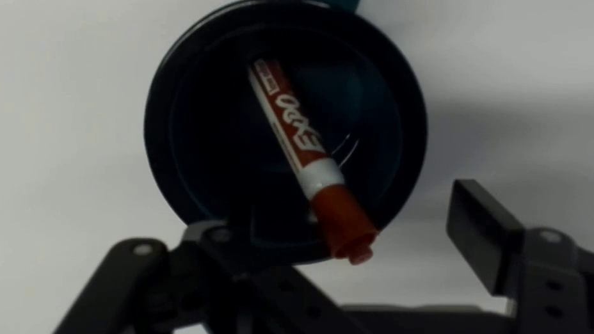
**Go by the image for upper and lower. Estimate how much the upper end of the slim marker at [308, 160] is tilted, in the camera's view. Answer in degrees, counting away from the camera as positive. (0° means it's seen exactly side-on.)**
30

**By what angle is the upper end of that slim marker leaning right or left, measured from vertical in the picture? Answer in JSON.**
{"direction": "left", "degrees": 27}

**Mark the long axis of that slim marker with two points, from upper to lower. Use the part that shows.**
[257, 60] and [361, 262]

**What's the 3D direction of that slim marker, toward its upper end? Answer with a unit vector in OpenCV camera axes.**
(-0.39, -0.79, 0.47)

